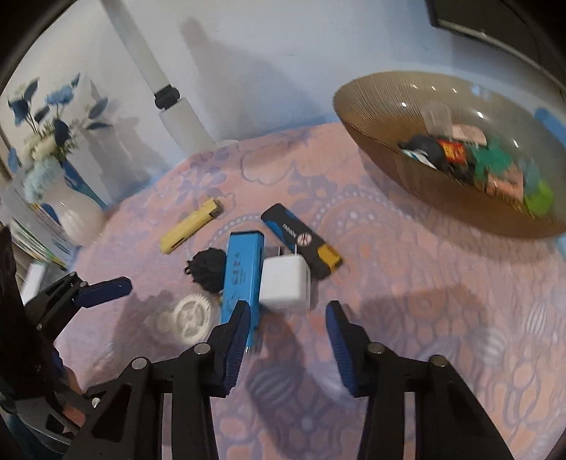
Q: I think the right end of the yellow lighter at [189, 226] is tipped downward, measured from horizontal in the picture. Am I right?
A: no
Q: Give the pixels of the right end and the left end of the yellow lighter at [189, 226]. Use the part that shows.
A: [219, 202] and [160, 250]
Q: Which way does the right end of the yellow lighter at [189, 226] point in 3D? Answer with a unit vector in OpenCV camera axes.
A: (0.81, -0.58, 0.09)
